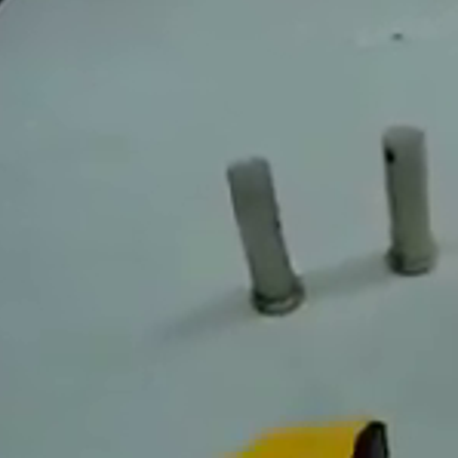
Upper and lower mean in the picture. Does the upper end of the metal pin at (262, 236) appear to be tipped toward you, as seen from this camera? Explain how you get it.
Ends: upper (246, 159); lower (282, 313)
Axis, lower to upper (right, down, forward): x=-0.22, y=-0.82, z=-0.53
Result: Yes.
